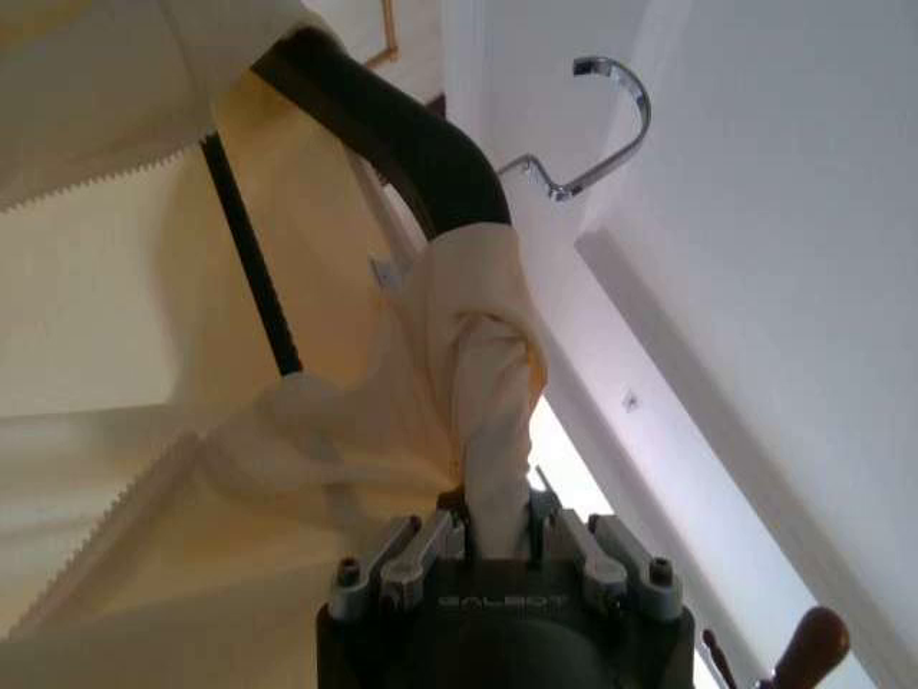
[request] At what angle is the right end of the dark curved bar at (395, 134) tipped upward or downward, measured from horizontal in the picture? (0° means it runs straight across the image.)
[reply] 39 degrees down
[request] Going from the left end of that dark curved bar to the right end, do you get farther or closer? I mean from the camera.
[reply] closer
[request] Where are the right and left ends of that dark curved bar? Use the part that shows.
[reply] (507, 225) and (265, 29)
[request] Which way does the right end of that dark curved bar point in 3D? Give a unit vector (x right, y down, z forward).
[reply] [0.79, 0.55, -0.28]
